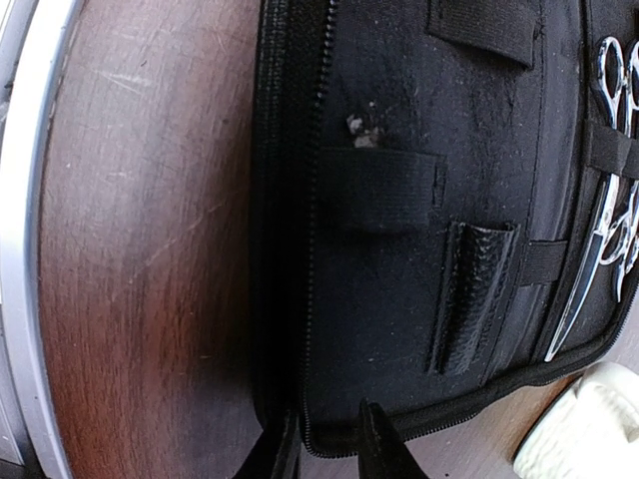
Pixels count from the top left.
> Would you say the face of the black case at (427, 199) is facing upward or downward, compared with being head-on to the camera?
Down
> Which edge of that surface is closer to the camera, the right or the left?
Left
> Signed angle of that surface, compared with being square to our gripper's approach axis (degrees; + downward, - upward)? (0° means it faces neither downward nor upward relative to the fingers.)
-6
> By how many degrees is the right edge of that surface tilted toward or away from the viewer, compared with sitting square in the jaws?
20 deg away
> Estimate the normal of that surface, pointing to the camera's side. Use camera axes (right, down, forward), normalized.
(0.33, 0.28, -0.90)
